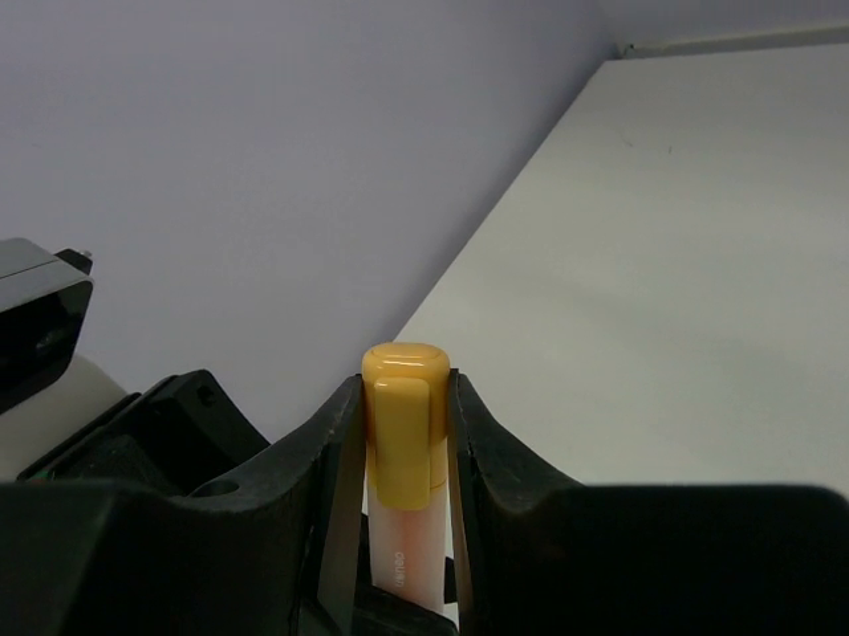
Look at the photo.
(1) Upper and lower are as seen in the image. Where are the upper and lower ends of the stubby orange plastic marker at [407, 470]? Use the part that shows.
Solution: [407, 343] and [408, 613]
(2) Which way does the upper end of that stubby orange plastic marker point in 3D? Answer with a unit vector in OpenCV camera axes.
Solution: (0.01, -0.91, -0.40)
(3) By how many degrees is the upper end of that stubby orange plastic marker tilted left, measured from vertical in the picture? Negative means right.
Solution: 0
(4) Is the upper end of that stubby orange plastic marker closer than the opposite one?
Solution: Yes.
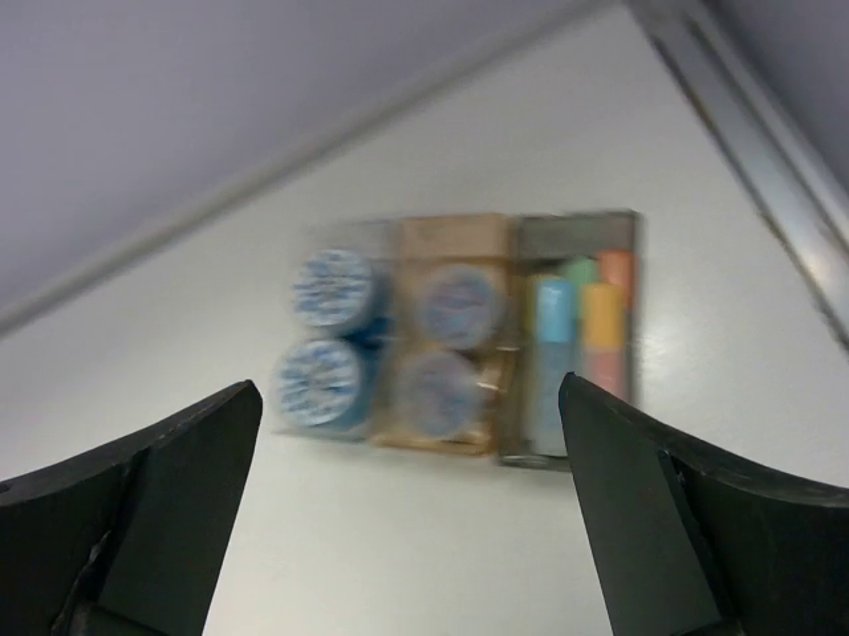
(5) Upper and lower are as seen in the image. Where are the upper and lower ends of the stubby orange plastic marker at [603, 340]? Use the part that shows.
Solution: [601, 283] and [605, 398]
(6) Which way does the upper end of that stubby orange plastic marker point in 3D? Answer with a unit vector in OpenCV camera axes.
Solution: (0.07, -0.95, 0.31)
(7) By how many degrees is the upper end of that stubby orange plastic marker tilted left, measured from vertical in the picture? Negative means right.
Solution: 2
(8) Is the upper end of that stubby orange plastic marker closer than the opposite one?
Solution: No.
